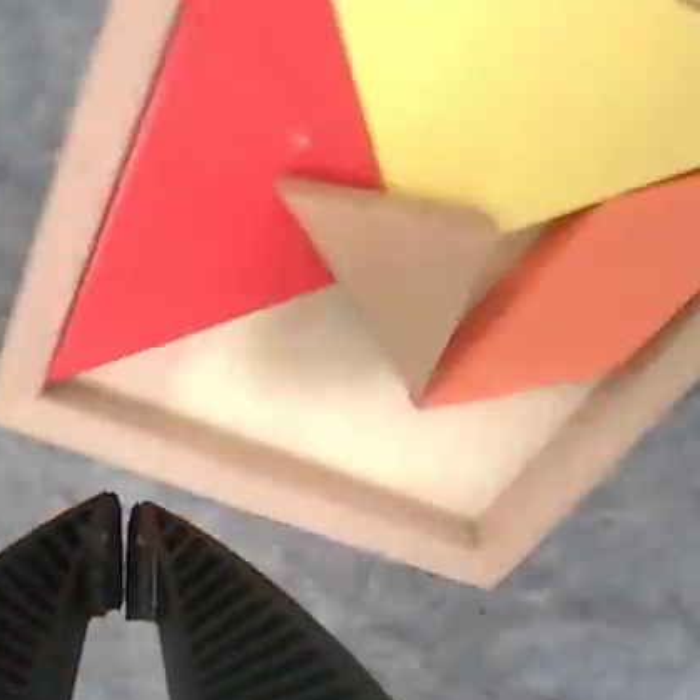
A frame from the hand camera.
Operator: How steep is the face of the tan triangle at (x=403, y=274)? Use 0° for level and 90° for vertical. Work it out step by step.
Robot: Normal (right, down, forward): (0.07, 0.59, -0.80)
Up: (0.13, 0.49, -0.86)
Result: 8 degrees.
